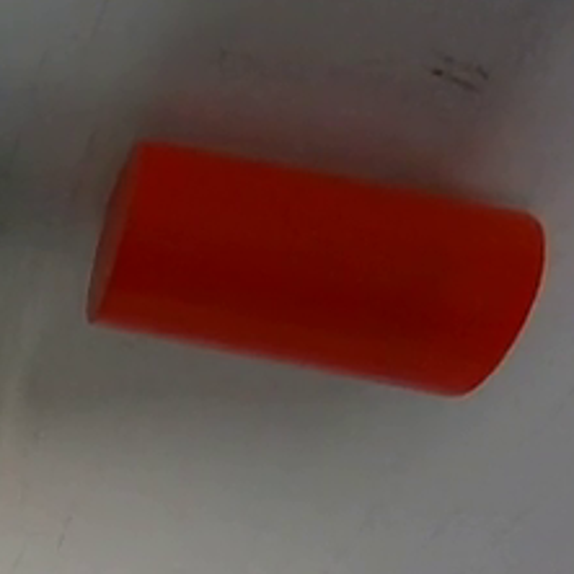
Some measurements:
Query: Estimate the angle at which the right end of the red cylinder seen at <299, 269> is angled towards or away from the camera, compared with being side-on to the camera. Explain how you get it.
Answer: Ends: right <527, 319>; left <101, 225>
Axis, left to right (right, down, forward): (0.92, 0.27, 0.28)
Result: away from the camera by 17°
